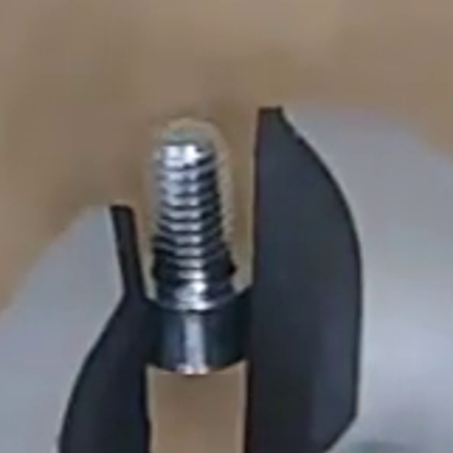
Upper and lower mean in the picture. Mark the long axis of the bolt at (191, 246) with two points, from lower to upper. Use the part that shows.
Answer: (200, 376) and (182, 119)
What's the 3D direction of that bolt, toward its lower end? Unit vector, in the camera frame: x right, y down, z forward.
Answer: (0.08, 0.99, -0.09)
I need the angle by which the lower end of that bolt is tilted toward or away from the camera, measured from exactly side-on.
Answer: Toward the camera by 4°
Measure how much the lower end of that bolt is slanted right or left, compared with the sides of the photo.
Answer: Right by 4°
